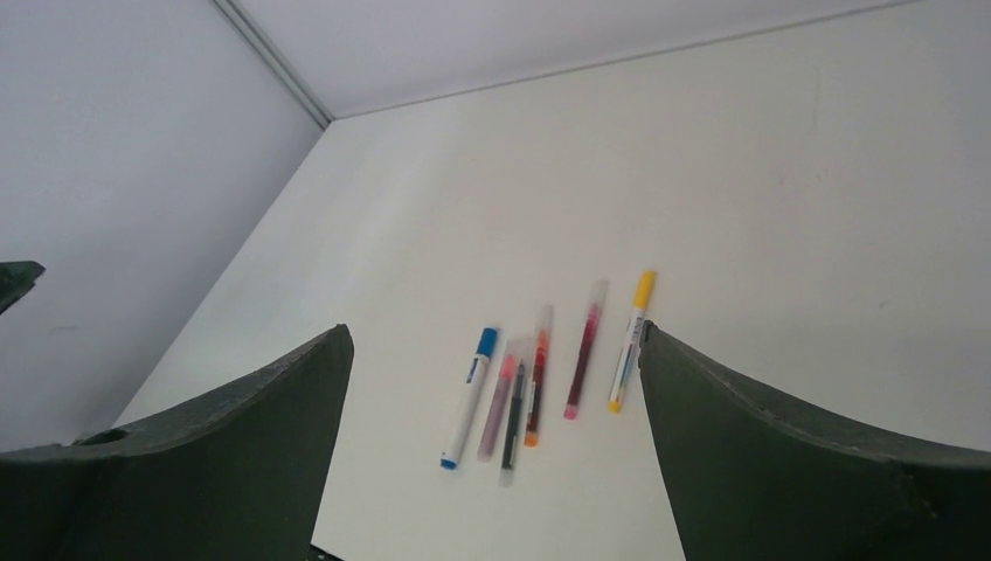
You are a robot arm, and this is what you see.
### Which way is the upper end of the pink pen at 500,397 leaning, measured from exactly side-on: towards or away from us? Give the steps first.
Ends: upper 517,337; lower 482,461
Axis, lower to upper (right, down, forward): [0.27, -0.81, 0.52]
Result: Away.

